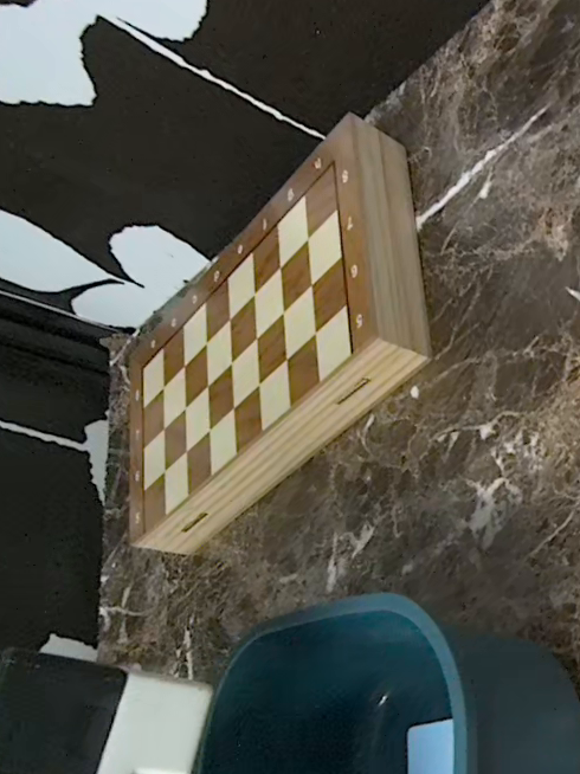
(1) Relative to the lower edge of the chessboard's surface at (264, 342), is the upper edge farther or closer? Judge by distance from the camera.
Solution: farther
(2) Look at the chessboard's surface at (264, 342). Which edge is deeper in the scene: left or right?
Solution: left
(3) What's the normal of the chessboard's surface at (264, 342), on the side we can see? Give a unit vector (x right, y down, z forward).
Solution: [-0.87, -0.25, -0.42]
